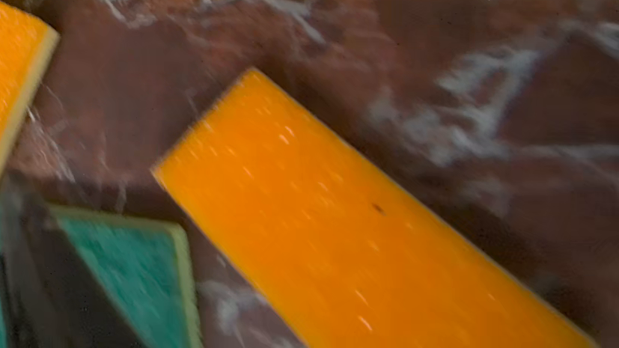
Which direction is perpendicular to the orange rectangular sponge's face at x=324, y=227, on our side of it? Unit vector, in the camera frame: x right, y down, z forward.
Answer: x=-0.14, y=0.11, z=-0.98
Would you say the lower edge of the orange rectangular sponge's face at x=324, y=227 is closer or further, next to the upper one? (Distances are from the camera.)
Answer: Further
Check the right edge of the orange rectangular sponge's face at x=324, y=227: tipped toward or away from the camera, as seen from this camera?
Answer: Toward
